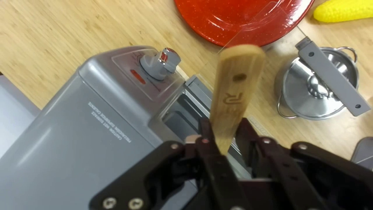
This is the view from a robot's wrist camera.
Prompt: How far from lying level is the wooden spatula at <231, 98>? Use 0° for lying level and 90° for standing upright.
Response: 35°

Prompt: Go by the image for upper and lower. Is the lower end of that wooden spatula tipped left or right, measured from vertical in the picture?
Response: left

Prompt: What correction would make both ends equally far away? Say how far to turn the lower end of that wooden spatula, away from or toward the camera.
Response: turn it toward the camera by 46°

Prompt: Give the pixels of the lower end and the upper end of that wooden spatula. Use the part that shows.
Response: <216, 151> and <247, 43>

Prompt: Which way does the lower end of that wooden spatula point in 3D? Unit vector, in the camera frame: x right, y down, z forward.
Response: (-0.05, 0.69, 0.72)

